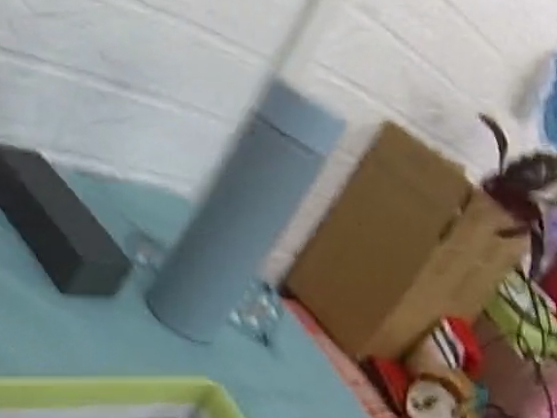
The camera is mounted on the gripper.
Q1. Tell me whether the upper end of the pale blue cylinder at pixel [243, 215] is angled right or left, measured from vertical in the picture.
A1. right

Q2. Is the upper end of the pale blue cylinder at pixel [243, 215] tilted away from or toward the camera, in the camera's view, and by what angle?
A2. toward the camera by 16°

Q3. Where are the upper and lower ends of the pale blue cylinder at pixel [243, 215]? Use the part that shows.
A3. [307, 97] and [174, 331]

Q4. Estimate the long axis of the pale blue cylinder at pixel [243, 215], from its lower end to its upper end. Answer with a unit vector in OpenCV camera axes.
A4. x=0.51, y=-0.83, z=-0.23

